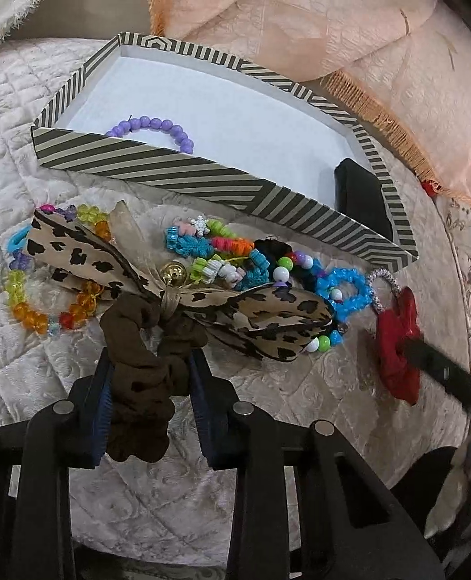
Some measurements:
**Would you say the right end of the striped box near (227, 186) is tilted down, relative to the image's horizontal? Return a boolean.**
true

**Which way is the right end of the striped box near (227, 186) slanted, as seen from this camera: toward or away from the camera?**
away

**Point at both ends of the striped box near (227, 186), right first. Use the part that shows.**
(411, 271) and (27, 146)

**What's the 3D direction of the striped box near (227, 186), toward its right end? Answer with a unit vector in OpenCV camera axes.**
[0.90, 0.22, 0.37]

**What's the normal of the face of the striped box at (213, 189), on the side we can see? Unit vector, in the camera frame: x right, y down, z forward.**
[-0.08, 0.93, -0.36]

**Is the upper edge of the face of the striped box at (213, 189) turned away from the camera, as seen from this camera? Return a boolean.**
false

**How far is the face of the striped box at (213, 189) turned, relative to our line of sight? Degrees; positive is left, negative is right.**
6

